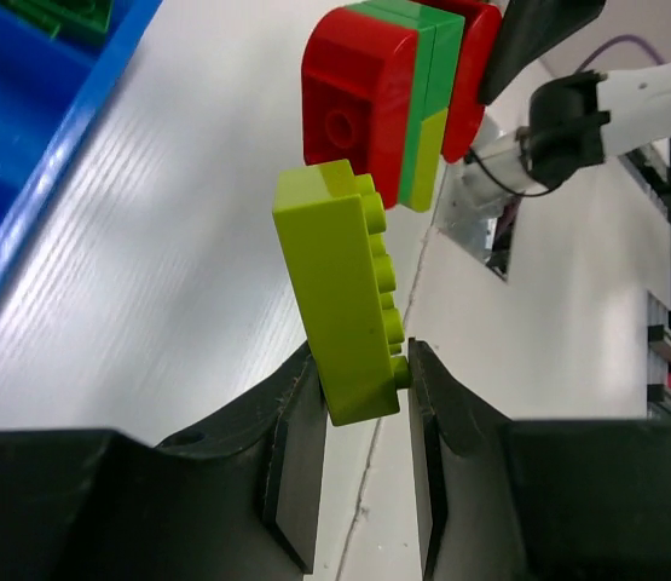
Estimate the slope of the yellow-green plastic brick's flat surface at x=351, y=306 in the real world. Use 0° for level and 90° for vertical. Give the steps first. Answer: Normal (right, down, forward): x=0.05, y=0.45, z=-0.89
Up: x=0.55, y=-0.20, z=-0.81
Result: 48°
